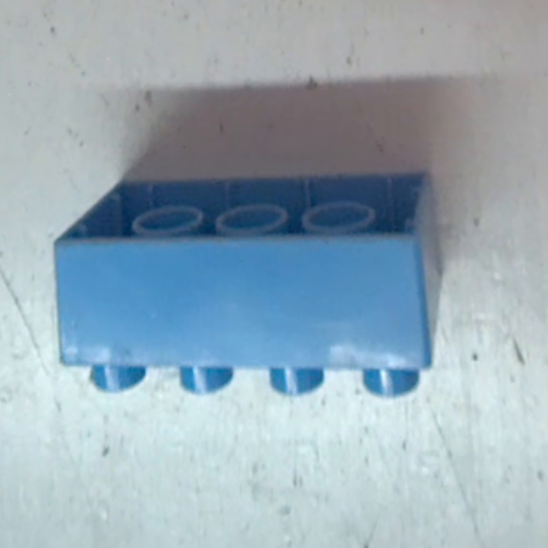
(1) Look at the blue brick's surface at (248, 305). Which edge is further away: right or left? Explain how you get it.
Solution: Normal (right, down, forward): x=-0.22, y=0.36, z=-0.91
Result: left
